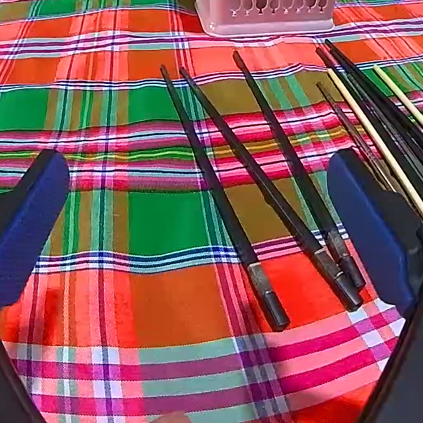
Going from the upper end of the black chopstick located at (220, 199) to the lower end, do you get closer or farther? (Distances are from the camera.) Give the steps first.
Ends: lower (283, 329); upper (161, 65)
Axis, upper to lower (right, down, forward): (0.32, 0.77, -0.56)
Result: Closer
